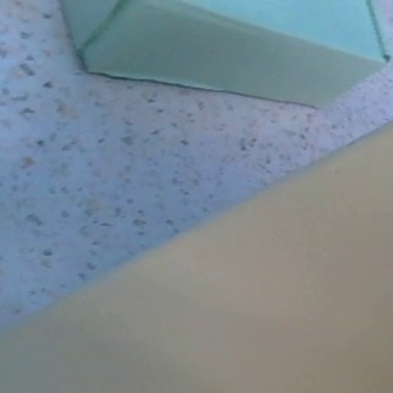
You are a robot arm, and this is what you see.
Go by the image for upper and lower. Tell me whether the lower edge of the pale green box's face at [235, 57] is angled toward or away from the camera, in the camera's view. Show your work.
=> Normal (right, down, forward): x=0.30, y=0.91, z=-0.29
Result: Away from the camera.
